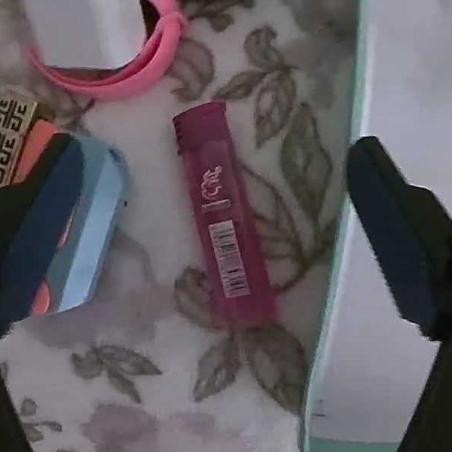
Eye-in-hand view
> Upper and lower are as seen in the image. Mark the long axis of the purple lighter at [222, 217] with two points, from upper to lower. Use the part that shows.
[195, 105] and [251, 327]
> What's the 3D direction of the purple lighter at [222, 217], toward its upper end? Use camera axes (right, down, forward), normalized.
(-0.24, -0.97, 0.02)
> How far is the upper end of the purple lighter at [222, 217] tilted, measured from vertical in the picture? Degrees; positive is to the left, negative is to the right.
14
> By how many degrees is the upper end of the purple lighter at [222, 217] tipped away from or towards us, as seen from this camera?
away by 3 deg
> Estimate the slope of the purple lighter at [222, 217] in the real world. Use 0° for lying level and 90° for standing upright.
0 deg
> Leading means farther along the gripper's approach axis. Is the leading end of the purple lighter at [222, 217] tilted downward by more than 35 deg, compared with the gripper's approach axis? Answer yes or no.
no
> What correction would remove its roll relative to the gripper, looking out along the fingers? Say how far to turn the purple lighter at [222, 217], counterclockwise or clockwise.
turn it CW by 18 deg
